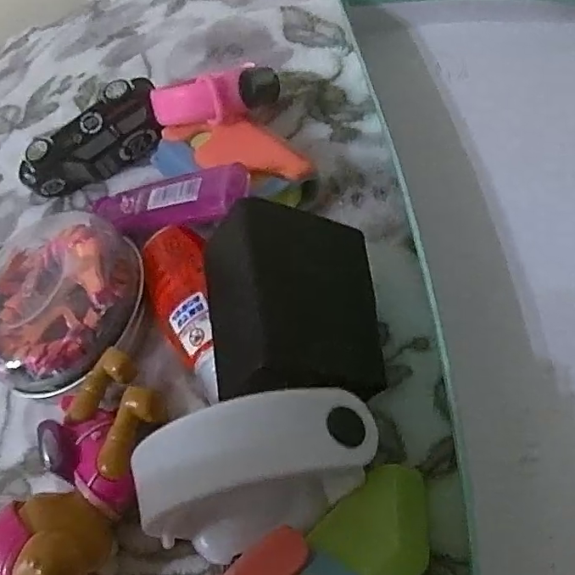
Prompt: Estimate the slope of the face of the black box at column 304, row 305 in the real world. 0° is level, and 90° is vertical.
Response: 42 deg.

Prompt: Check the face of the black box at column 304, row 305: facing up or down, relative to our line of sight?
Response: Up.

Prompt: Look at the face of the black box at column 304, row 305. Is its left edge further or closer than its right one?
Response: Closer.

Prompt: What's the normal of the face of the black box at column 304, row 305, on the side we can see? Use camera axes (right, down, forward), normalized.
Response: (0.46, -0.48, -0.74)

